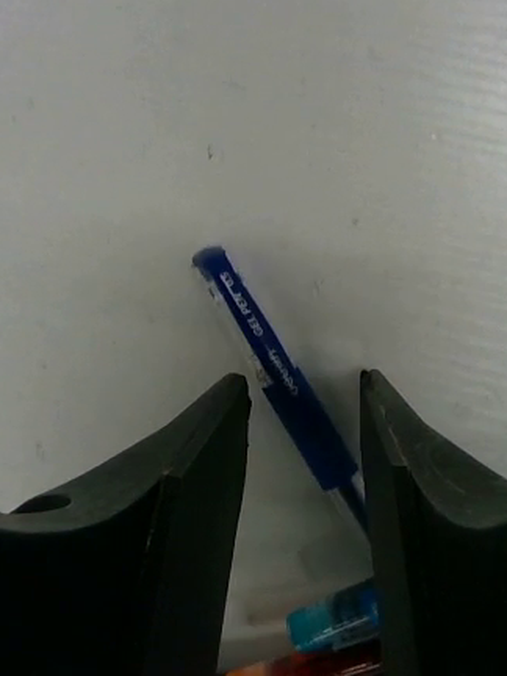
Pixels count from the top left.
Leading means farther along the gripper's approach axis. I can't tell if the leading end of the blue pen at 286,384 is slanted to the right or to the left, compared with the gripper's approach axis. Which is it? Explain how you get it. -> Ends: upper 207,247; lower 368,527
Axis, lower to upper (right, down, forward): x=-0.50, y=-0.87, z=0.00
Fingers: x=0.07, y=-0.80, z=0.60
Result: To the left
